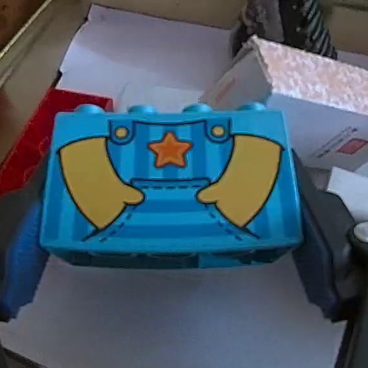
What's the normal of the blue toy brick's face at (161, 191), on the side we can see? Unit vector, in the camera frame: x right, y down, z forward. (0.02, -0.34, -0.94)
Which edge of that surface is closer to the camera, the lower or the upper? lower
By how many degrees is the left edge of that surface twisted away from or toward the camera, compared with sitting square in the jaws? 2° away
